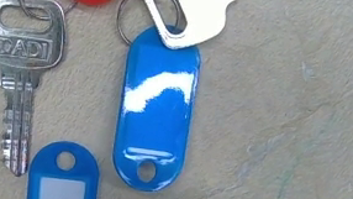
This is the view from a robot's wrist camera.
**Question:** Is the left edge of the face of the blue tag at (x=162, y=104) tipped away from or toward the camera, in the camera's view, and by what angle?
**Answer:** 15 degrees toward

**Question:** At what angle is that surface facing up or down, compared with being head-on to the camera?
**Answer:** 0 degrees

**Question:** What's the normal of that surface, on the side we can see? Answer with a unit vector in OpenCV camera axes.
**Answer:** [0.28, -0.01, -0.96]

